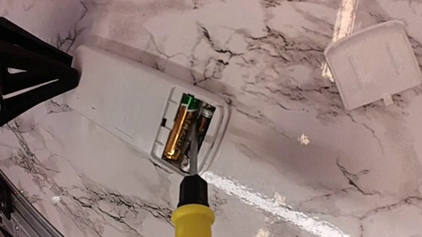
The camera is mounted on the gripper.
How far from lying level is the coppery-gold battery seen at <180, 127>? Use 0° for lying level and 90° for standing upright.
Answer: 0 degrees.
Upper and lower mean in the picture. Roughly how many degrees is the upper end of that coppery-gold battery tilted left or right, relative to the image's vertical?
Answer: Right by 20 degrees.
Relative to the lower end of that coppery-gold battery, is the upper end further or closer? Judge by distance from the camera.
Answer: Closer.
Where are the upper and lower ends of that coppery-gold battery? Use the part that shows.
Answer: <192, 95> and <169, 160>
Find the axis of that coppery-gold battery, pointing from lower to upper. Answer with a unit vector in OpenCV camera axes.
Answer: [0.36, -0.90, -0.25]
